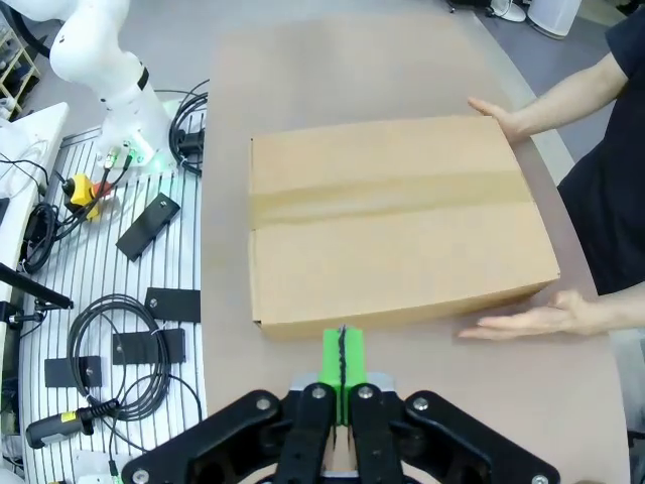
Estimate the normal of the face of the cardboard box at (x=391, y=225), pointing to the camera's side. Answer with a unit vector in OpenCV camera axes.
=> [-0.04, -0.44, -0.90]
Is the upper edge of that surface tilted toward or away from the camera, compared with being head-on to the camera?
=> Away from the camera.
